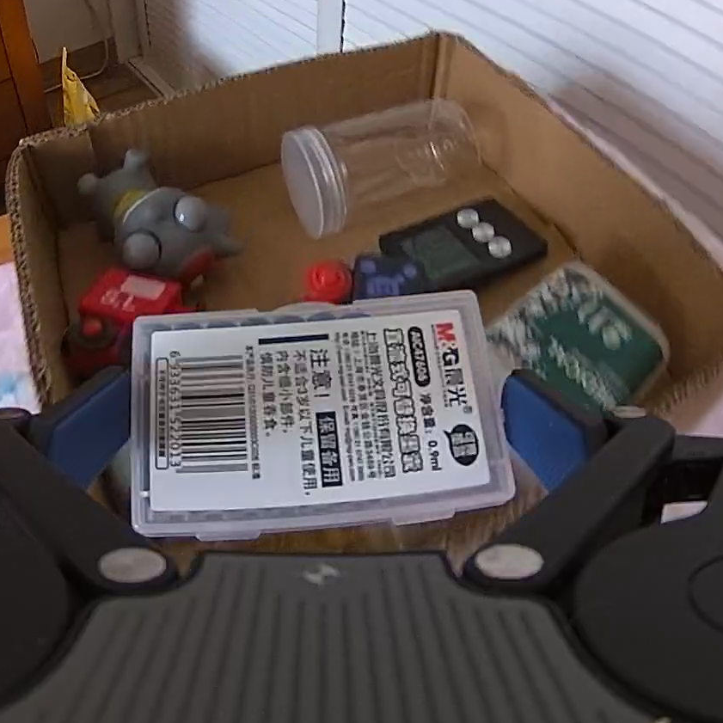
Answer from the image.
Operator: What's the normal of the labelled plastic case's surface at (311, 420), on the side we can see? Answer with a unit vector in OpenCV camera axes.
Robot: x=0.08, y=-0.36, z=-0.93
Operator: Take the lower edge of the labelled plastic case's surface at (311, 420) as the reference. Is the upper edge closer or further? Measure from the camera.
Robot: Further
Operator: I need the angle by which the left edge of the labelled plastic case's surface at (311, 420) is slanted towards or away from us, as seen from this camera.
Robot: Towards by 1°
